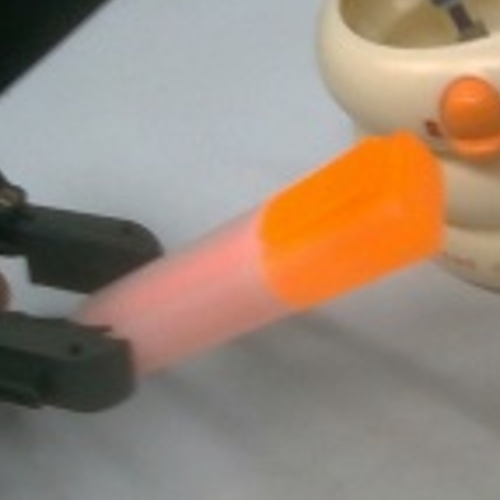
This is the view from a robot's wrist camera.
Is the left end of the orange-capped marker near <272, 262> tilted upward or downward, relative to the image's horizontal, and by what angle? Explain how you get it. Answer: Ends: left <94, 355>; right <442, 172>
Result: 28 degrees downward.
